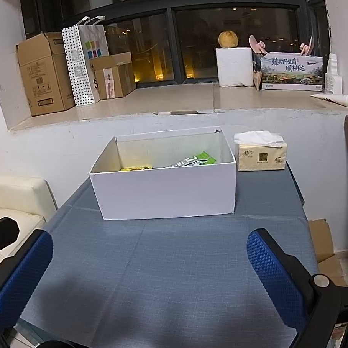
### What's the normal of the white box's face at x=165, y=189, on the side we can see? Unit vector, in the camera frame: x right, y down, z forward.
x=-0.02, y=0.52, z=-0.85

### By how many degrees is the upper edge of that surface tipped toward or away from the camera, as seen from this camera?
toward the camera by 35°

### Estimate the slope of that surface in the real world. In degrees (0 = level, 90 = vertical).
89°

